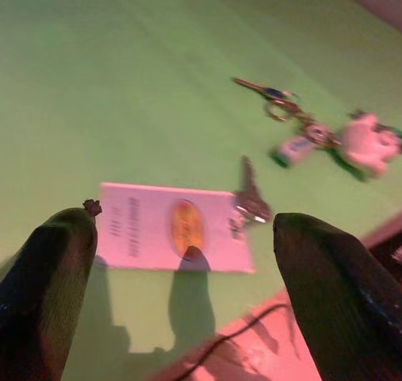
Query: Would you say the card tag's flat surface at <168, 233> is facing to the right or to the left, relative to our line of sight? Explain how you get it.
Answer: Normal (right, down, forward): x=0.26, y=-0.60, z=-0.76
Result: Right.
